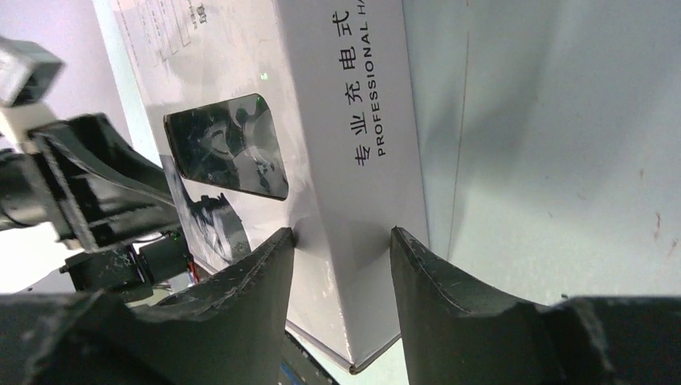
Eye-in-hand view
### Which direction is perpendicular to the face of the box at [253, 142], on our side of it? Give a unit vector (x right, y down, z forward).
[-0.74, 0.30, -0.61]

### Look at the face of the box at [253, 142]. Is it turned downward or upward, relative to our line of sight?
Downward

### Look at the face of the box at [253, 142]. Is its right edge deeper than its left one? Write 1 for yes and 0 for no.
0

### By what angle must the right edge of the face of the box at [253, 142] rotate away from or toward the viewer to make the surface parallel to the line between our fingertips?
Turn it 47 degrees away from the viewer

